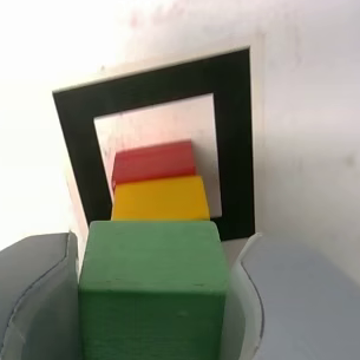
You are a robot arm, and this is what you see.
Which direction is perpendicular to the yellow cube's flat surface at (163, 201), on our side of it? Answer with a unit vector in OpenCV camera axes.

[-0.08, -0.90, -0.43]

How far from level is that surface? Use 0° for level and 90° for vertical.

90°

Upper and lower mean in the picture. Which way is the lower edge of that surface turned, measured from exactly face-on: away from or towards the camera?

Towards

